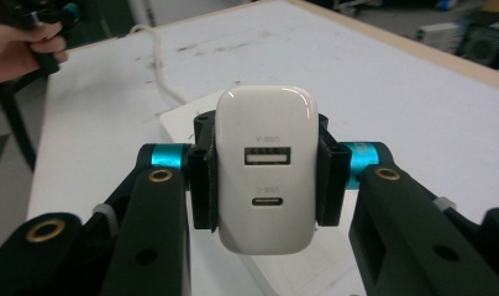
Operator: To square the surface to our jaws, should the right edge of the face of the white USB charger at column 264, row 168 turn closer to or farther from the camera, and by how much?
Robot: turn it 2° farther from the camera
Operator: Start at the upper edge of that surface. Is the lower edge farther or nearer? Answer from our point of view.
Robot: farther
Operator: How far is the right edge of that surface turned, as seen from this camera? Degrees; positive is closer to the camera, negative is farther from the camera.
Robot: -4
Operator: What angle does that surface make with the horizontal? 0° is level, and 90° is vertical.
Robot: 52°
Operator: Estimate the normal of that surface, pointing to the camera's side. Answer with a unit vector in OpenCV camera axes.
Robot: x=0.01, y=0.09, z=-1.00
